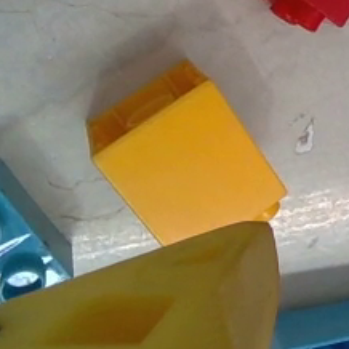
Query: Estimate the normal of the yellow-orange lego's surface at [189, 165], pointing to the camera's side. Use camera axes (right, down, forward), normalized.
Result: (0.16, 0.31, -0.94)
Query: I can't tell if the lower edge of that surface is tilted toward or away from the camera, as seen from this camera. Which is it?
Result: away
